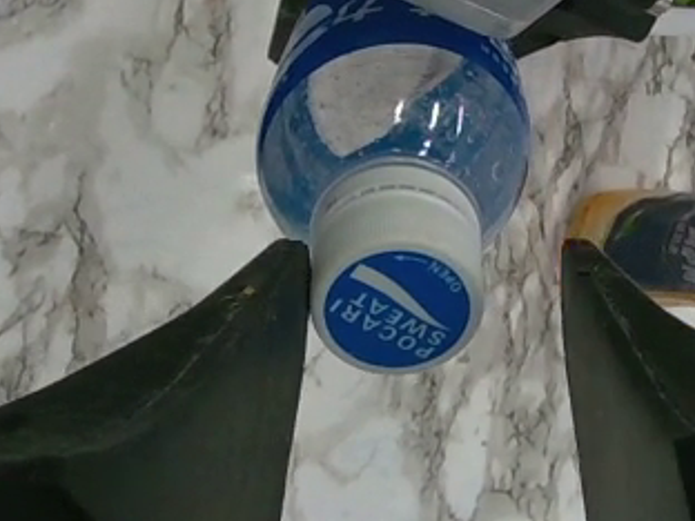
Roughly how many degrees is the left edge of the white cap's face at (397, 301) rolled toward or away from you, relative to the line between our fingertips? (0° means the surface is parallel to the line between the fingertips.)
8° toward.
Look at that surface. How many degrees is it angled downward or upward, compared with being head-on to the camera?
37° down.
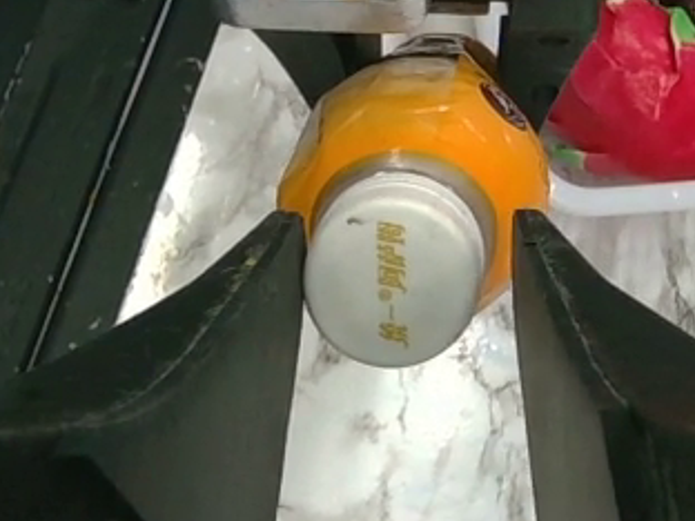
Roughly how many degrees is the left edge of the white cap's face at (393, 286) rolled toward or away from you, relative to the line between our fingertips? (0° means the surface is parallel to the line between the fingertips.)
2° away.
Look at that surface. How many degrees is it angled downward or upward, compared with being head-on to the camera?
28° down.
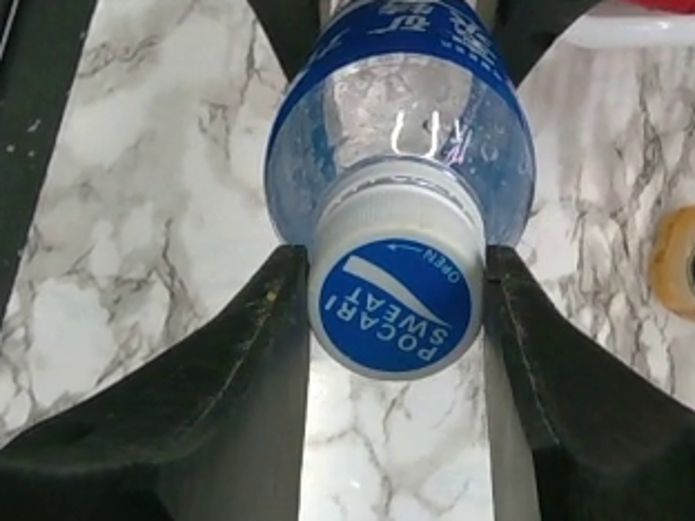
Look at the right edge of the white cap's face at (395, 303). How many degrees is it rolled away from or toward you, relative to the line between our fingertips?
2° away.
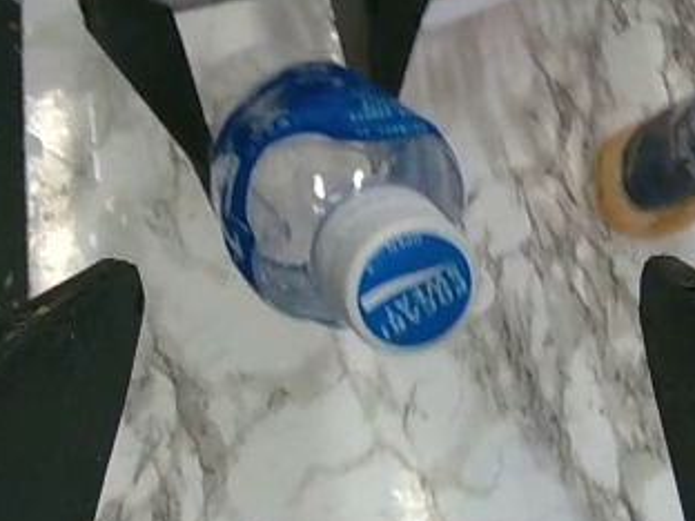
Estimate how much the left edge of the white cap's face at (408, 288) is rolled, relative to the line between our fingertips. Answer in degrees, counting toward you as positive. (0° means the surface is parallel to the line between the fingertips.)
16
